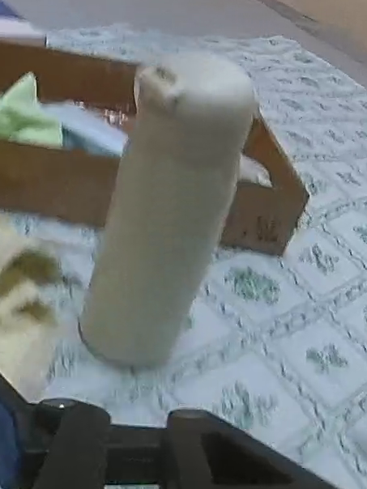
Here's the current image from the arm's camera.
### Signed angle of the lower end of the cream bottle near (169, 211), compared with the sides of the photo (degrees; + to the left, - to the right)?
16

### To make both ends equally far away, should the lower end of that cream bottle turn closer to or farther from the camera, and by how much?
Turn it 30° closer to the camera

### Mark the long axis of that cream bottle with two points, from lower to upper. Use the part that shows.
(117, 367) and (207, 51)

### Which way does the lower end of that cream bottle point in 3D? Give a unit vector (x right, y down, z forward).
[-0.28, 0.82, 0.50]

